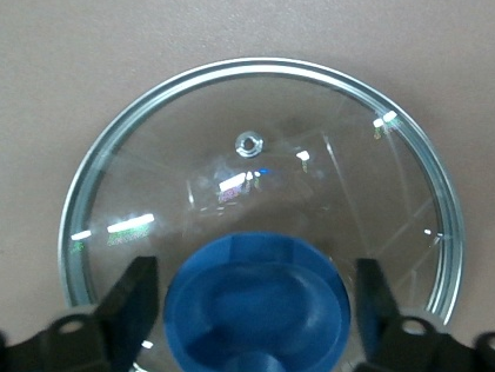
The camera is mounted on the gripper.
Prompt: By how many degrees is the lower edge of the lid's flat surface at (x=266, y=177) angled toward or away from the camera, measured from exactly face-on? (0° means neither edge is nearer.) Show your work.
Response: Normal (right, down, forward): x=-0.07, y=0.26, z=-0.96
Result: 14° away.

